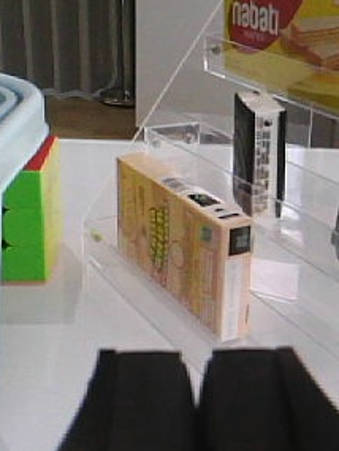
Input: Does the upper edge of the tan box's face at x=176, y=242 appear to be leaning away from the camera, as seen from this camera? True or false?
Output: false
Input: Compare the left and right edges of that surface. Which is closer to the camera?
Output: right
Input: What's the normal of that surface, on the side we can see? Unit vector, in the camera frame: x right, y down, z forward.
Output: (-0.87, 0.17, -0.46)
